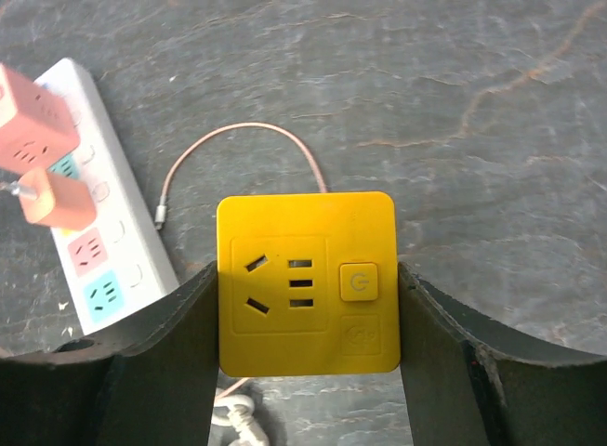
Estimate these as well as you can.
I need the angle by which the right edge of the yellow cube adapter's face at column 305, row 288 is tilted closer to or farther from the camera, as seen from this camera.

closer by 1°

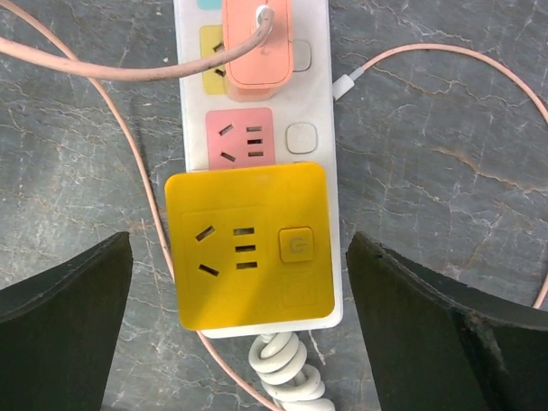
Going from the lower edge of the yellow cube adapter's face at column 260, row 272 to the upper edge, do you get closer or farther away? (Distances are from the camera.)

closer

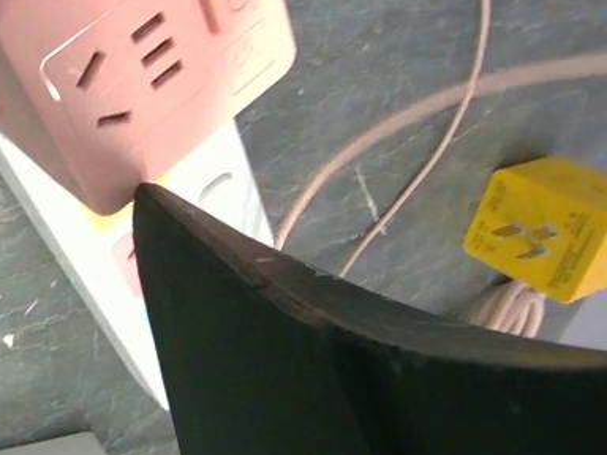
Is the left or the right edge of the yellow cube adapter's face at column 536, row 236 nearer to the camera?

right

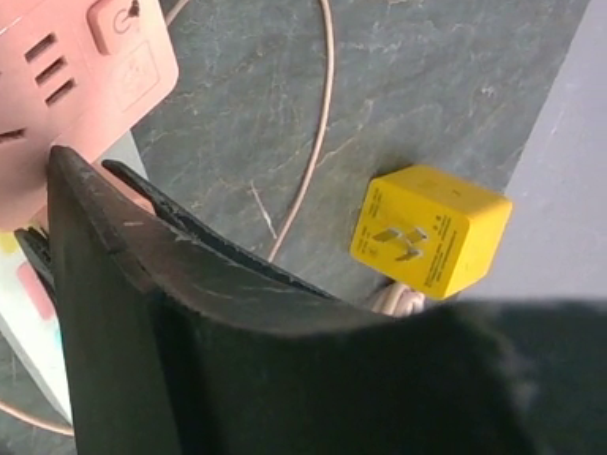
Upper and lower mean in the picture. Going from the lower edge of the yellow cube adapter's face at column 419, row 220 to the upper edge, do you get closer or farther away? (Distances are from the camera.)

closer

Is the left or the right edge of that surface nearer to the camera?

right

